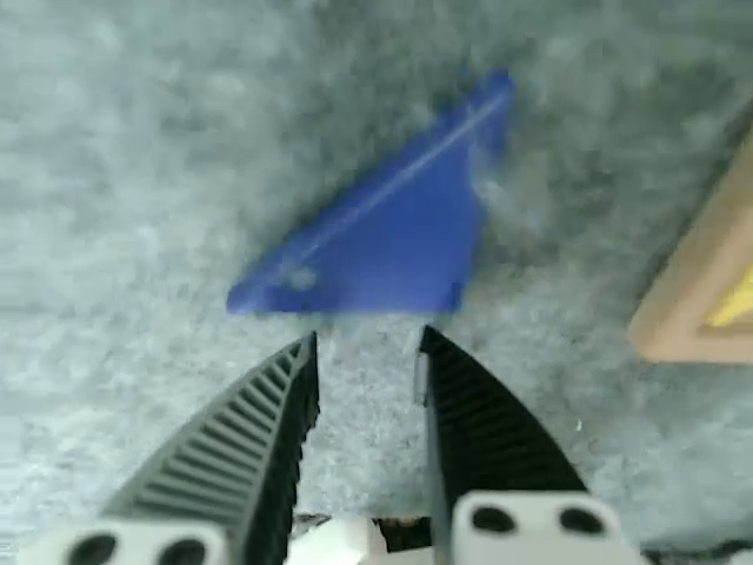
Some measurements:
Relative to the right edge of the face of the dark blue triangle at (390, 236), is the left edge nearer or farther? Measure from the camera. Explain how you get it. Normal (right, down, forward): x=0.12, y=0.64, z=-0.76
Result: nearer
